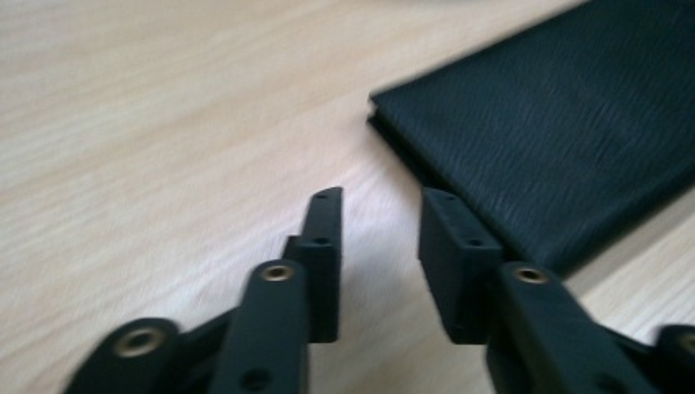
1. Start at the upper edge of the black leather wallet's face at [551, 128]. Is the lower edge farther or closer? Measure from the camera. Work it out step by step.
Normal (right, down, forward): x=-0.01, y=-0.51, z=-0.86
Result: Closer.
